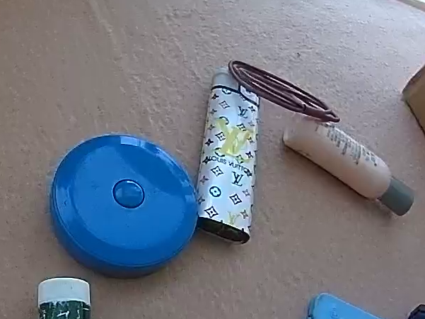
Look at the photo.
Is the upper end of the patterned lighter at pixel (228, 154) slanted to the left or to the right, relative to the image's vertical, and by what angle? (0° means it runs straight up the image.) 2° right
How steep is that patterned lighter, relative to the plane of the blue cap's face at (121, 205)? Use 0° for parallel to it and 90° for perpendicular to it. 3°
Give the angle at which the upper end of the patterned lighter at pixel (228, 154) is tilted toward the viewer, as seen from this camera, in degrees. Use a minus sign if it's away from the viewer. -41
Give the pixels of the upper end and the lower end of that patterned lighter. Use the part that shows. (230, 67) and (223, 241)
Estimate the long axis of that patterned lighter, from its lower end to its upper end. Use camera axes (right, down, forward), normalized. x=0.07, y=-0.79, z=0.61
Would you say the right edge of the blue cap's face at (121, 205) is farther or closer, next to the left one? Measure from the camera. farther
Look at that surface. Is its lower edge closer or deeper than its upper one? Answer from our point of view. closer
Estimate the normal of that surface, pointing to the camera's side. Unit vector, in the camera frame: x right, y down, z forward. x=0.39, y=-0.51, z=-0.77
